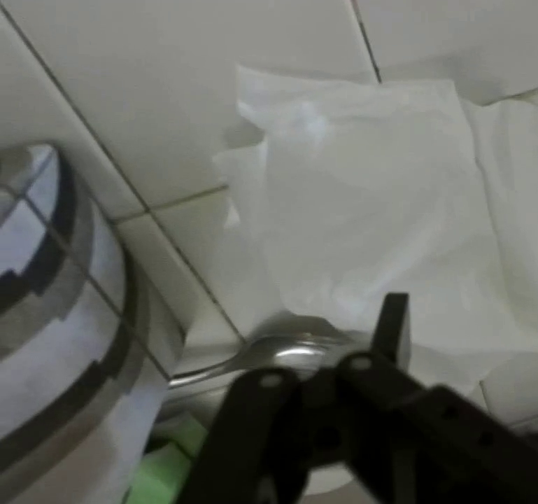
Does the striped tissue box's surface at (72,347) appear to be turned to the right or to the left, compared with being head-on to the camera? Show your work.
Normal (right, down, forward): (0.93, -0.26, -0.26)
Result: To the right.
